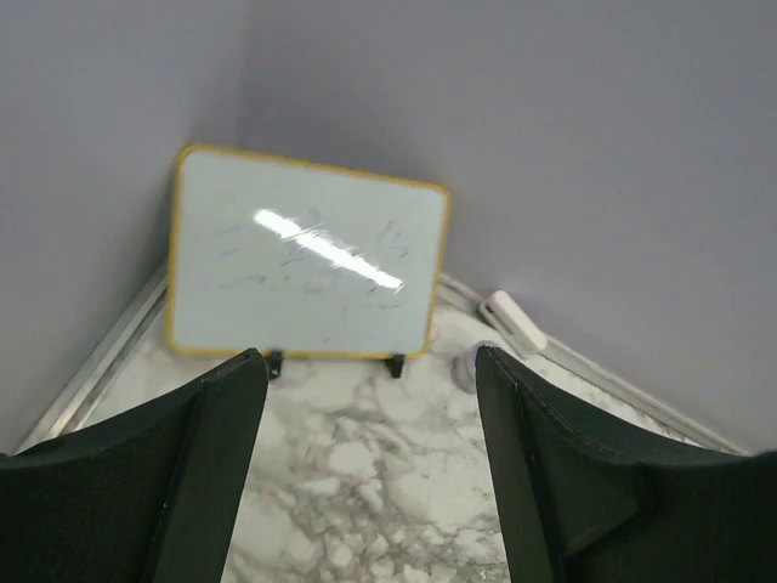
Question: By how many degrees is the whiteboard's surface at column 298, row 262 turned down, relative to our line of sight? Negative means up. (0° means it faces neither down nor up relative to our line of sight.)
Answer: 6

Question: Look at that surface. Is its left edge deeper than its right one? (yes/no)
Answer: no

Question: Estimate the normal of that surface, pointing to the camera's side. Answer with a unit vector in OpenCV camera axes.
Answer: [0.36, 0.16, -0.92]

